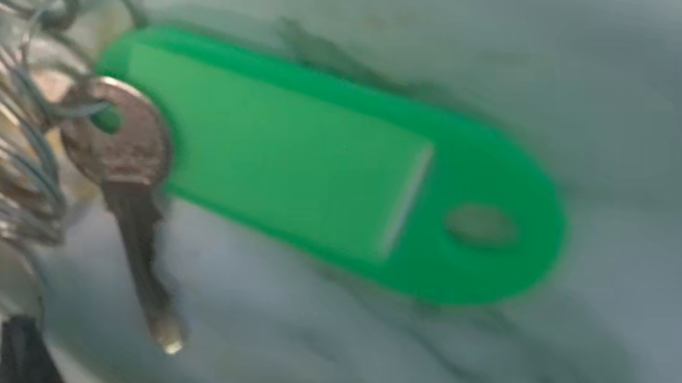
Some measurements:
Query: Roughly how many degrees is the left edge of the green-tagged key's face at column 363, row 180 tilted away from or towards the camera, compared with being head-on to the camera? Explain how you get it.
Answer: Normal (right, down, forward): (-0.06, 0.47, -0.88)
Result: 2° away
